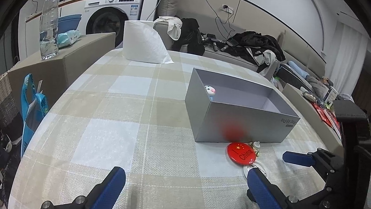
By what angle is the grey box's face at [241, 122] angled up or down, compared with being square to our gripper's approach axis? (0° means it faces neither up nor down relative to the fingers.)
down by 30°

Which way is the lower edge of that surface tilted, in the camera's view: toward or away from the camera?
away from the camera

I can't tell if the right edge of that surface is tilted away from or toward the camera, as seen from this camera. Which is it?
away from the camera

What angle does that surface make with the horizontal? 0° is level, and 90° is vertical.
90°

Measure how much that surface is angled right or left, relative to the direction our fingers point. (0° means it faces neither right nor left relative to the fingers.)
right by 9°

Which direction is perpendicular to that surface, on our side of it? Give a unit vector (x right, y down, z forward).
x=0.14, y=0.57, z=-0.81

